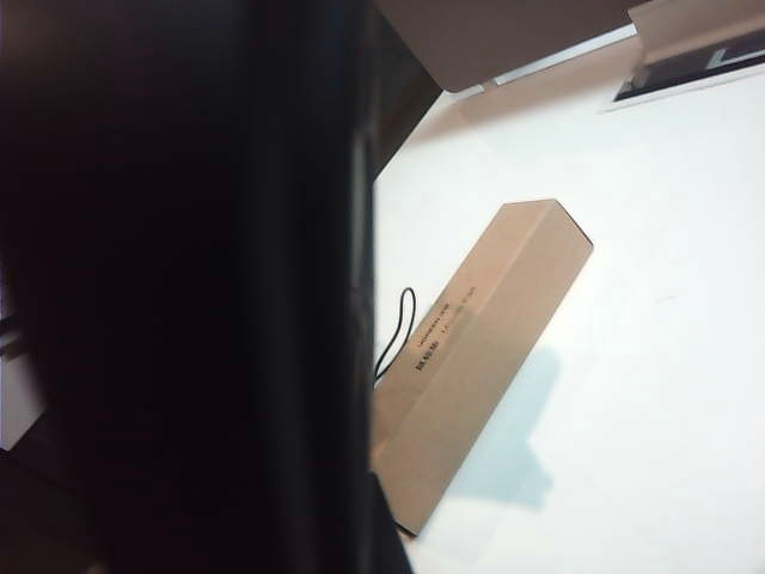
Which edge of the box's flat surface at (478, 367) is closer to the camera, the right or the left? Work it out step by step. Normal (right, down, forward): [0.45, 0.05, -0.89]
Result: The left edge
